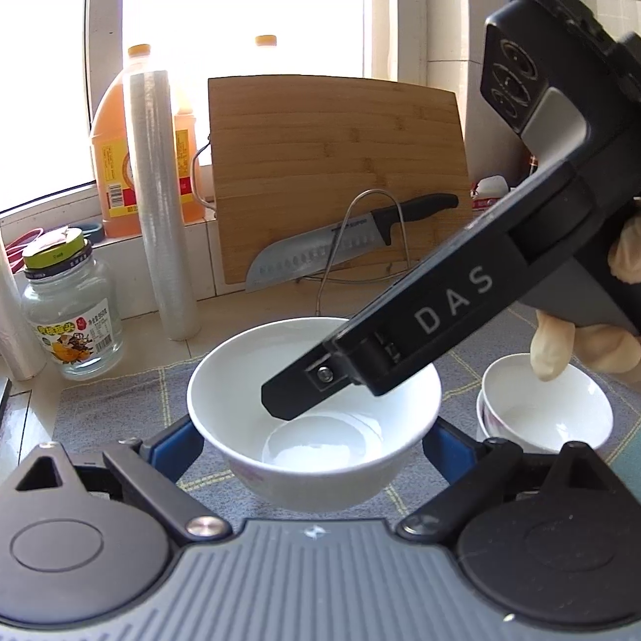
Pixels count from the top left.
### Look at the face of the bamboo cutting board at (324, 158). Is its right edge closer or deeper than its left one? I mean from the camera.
deeper

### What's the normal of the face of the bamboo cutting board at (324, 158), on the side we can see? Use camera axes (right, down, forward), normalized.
[0.31, 0.17, -0.93]

